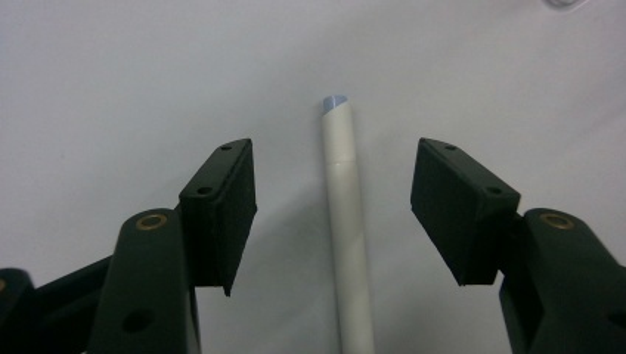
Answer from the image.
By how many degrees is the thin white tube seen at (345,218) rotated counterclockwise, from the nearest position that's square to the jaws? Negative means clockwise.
5
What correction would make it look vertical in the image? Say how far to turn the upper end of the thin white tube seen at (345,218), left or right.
Turn it 5° right
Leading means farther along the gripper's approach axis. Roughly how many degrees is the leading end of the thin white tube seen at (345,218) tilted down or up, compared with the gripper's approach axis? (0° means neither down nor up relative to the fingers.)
68° up
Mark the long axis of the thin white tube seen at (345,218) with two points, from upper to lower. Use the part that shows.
(334,96) and (357,353)
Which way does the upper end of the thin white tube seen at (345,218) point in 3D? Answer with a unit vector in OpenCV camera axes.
(-0.08, -0.99, 0.08)
